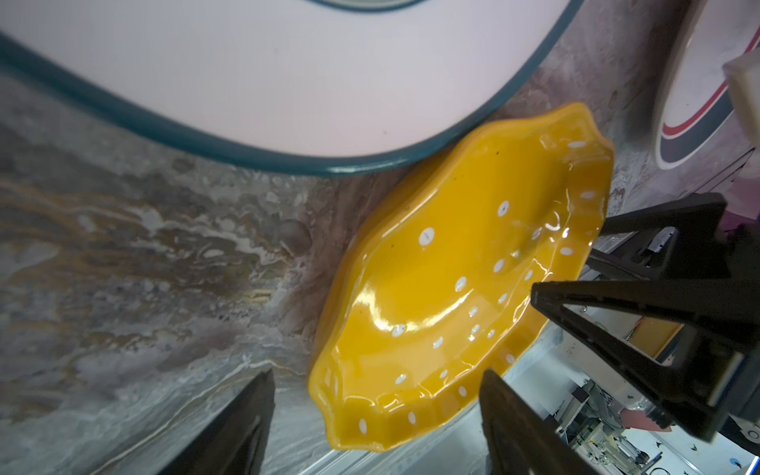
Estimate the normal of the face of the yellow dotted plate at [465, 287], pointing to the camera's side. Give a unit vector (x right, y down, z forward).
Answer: [0.46, 0.48, -0.75]
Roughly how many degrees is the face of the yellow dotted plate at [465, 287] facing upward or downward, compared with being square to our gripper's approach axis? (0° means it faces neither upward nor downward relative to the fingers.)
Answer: downward by 5°
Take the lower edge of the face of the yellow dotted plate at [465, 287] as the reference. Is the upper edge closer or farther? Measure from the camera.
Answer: closer
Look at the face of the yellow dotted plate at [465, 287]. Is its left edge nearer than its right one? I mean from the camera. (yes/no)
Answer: yes
